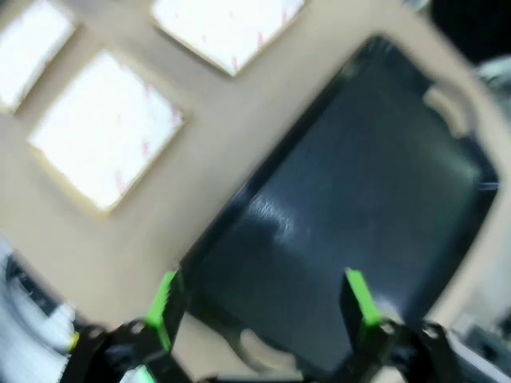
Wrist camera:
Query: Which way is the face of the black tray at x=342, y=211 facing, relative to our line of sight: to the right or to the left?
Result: Right.
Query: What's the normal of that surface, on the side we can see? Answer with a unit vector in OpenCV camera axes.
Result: [0.10, 0.04, -0.99]
